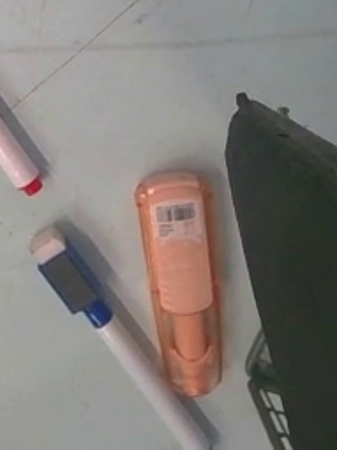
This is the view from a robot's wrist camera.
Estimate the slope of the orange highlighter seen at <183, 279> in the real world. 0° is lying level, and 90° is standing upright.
2 degrees.
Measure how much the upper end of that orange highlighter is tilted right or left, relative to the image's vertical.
7 degrees left.
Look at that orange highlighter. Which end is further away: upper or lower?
Lower.
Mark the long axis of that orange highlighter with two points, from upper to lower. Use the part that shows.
<170, 171> and <197, 396>
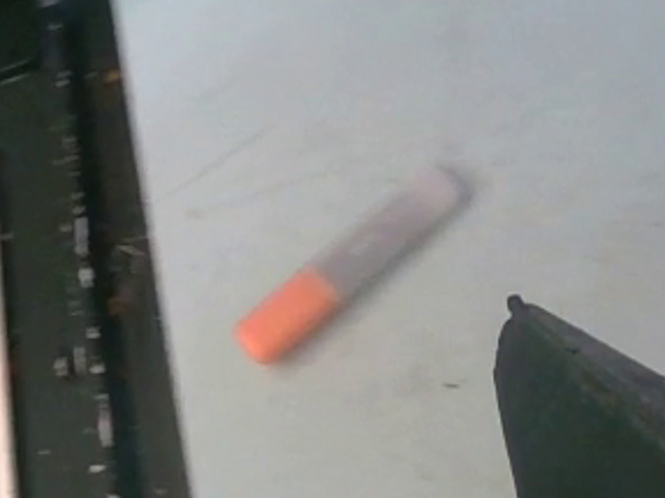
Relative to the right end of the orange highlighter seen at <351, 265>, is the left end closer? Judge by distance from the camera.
Yes.
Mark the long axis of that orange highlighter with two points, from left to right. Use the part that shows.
<246, 353> and <457, 176>
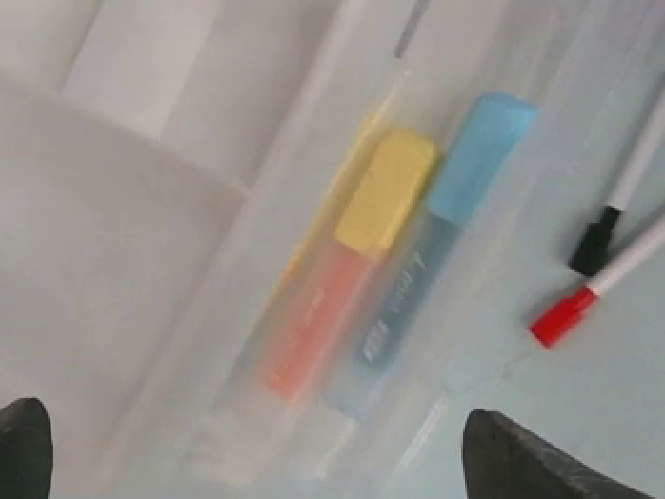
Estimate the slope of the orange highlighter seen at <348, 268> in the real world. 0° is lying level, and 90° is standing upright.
4 degrees.
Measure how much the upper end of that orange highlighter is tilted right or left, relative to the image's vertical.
29 degrees right.
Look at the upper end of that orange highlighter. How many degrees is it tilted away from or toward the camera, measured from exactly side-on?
5 degrees toward.
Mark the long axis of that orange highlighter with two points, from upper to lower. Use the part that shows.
<420, 135> and <278, 396>
